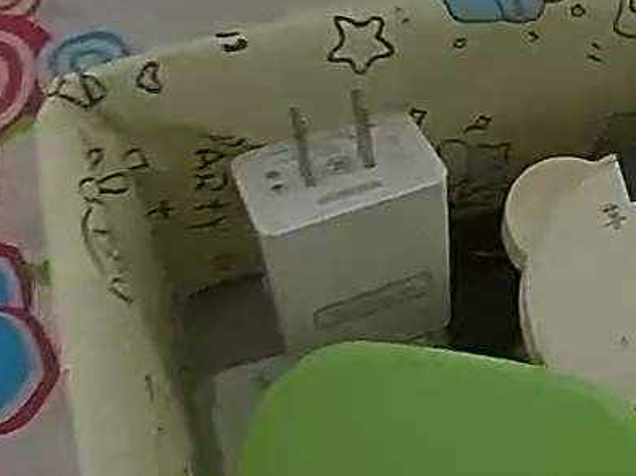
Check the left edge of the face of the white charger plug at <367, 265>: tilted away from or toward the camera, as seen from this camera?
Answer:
Toward
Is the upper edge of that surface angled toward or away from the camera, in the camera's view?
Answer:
Toward
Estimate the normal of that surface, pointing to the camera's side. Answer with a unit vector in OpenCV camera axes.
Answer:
[0.30, 0.62, -0.72]
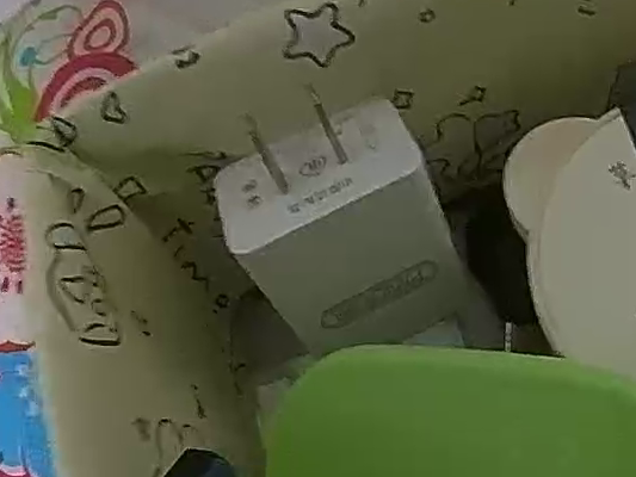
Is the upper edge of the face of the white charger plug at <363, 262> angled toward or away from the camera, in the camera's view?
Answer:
Toward
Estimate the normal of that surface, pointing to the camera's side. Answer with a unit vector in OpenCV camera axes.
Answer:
[0.25, 0.65, -0.72]
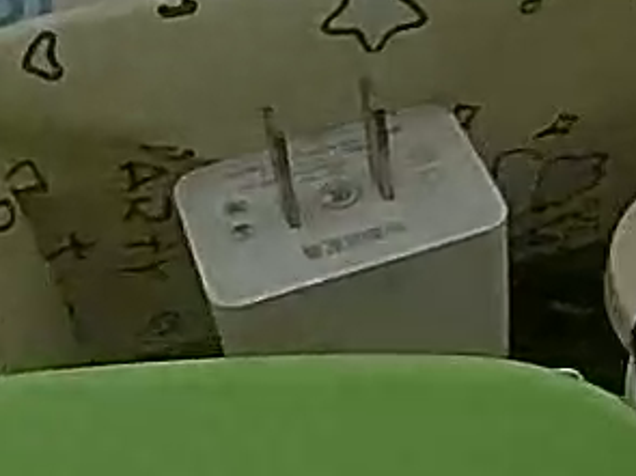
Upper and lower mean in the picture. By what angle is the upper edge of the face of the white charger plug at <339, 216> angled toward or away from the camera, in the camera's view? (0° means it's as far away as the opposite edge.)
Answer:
Away by 42°
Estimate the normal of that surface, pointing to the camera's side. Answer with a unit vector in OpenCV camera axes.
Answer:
[-0.10, -0.65, -0.75]
